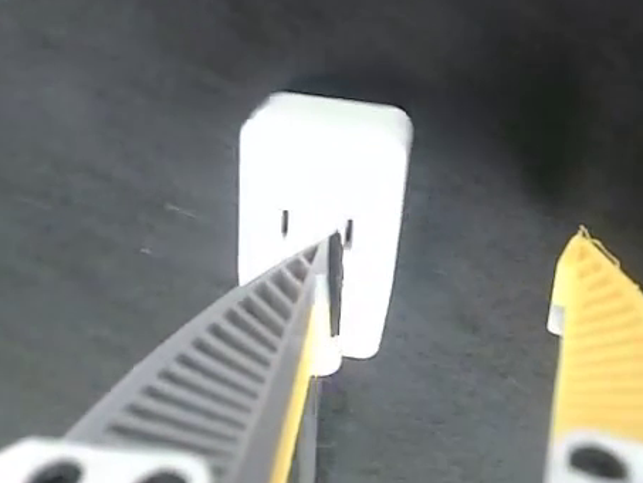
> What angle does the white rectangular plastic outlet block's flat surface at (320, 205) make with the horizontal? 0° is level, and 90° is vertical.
6°
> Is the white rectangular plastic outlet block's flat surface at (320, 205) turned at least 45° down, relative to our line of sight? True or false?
False
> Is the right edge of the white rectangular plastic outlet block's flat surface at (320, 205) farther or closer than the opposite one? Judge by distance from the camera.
Closer
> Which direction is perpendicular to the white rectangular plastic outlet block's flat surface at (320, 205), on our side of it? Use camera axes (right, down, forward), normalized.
(-0.19, 0.40, -0.90)
